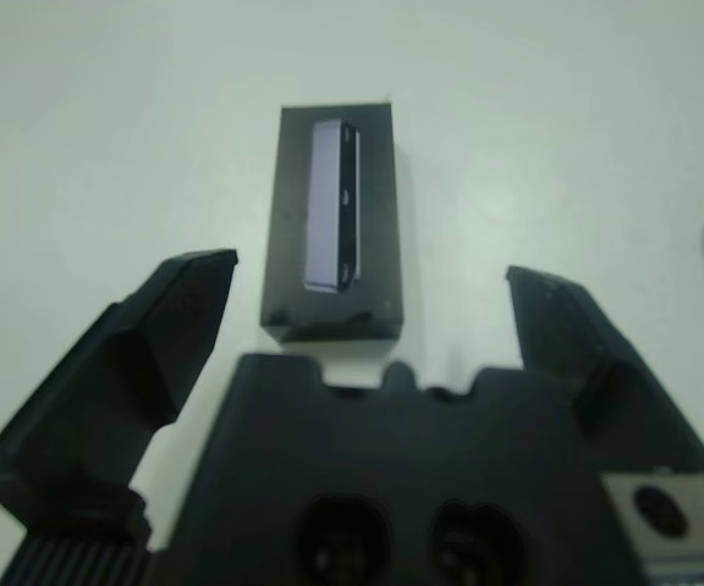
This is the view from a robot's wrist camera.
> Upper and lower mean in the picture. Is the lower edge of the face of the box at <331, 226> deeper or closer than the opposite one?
Closer.
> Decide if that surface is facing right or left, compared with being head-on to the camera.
Left.
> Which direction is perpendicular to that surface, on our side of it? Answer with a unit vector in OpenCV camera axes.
[-0.09, -0.34, -0.93]
